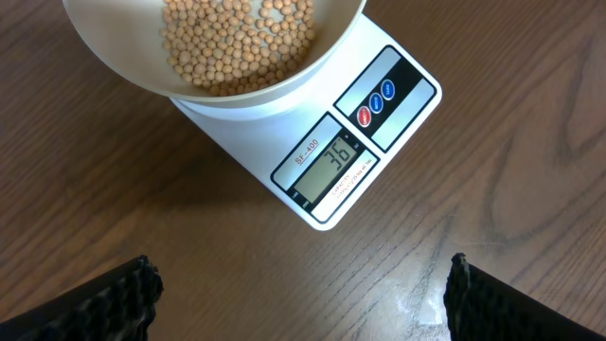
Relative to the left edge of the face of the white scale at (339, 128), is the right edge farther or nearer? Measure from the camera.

Farther.

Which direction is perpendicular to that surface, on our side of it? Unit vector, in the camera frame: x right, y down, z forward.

(0.08, -0.04, -1.00)

